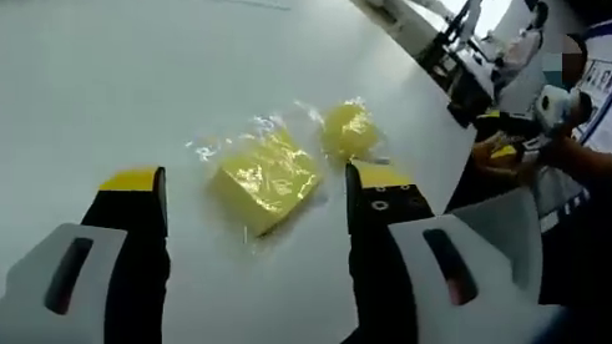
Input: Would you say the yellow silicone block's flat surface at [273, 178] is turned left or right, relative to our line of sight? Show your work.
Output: Normal (right, down, forward): [0.50, -0.47, -0.73]
Result: right
